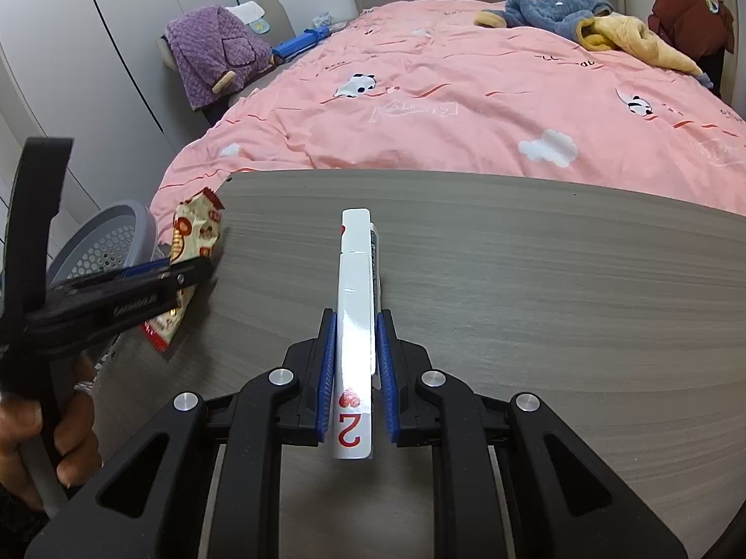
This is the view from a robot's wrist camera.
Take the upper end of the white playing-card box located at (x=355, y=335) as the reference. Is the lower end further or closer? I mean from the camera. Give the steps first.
Ends: lower (x=348, y=459); upper (x=361, y=208)
Axis, upper to lower (right, down, forward): x=-0.01, y=0.77, z=-0.63
Result: Closer.
